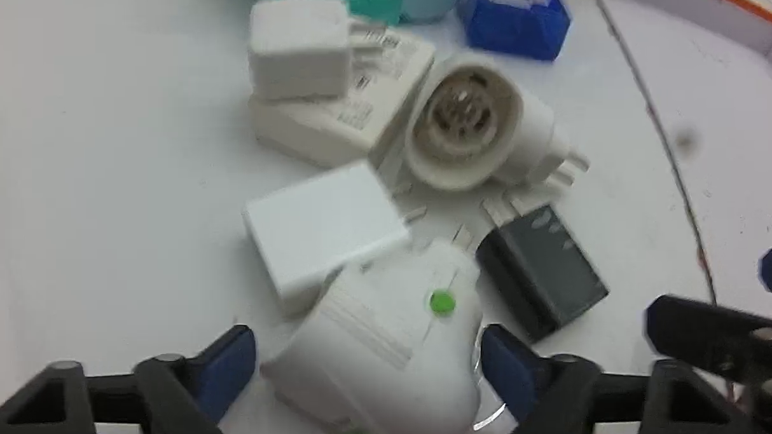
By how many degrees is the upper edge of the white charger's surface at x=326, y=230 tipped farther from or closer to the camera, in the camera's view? Farther by 29°
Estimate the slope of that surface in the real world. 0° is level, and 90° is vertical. 0°
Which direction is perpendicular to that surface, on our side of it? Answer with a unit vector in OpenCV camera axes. [0.12, -0.51, -0.85]
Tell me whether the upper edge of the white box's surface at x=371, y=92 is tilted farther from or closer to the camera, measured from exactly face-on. Farther
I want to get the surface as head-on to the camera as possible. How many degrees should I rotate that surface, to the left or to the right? Turn it left by 10°
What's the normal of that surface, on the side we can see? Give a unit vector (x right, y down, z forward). [0.14, -0.50, -0.85]
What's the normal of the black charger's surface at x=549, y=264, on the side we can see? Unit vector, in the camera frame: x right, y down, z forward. [0.17, -0.51, -0.84]
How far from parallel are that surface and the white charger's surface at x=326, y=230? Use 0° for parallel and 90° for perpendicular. 3°
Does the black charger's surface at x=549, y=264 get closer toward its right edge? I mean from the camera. No
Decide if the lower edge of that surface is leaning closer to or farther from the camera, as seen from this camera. Closer
